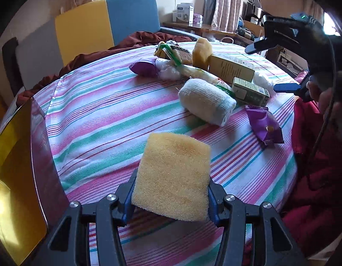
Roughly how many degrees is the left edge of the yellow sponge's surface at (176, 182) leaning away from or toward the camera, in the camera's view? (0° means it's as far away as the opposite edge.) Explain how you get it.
Normal (right, down, forward): (0.12, -0.57, -0.81)
Result: 10° toward the camera
